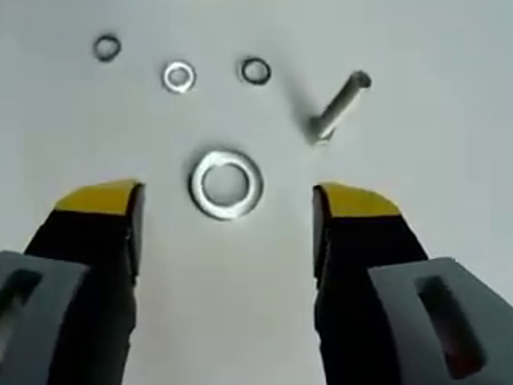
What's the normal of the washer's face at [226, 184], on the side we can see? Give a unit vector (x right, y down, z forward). [0.16, -0.15, -0.98]
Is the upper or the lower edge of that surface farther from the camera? the upper edge
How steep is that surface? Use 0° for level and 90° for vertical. 1°
